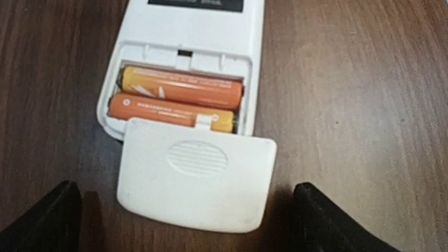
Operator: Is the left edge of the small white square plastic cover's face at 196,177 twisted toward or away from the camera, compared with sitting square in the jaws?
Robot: away
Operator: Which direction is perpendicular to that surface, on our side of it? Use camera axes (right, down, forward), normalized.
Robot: x=-0.02, y=-0.04, z=-1.00
